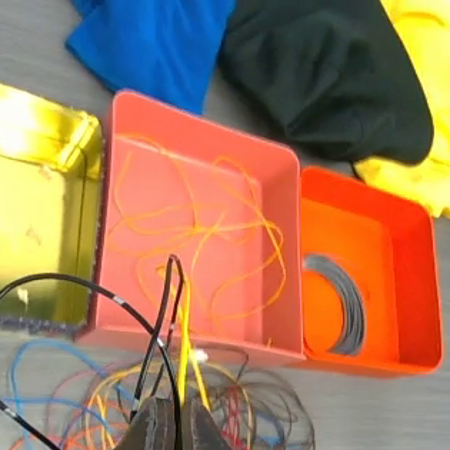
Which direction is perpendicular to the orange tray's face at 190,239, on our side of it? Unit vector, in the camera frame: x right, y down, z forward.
(0.53, -0.34, -0.77)
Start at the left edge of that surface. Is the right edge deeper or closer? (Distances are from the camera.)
deeper
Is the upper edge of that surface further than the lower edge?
yes
